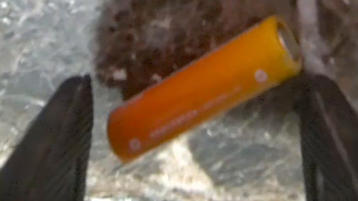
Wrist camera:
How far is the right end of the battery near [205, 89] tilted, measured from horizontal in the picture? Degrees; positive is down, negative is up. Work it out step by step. Ends: right [294, 38]; left [109, 144]
Result: -30
